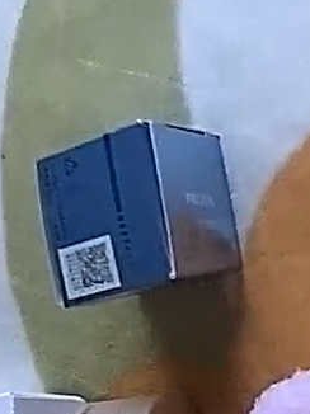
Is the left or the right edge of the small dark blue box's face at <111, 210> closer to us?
right

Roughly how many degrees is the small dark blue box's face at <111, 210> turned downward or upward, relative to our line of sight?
0°

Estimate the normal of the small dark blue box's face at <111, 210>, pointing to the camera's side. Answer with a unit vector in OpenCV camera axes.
x=-0.51, y=-0.01, z=-0.86

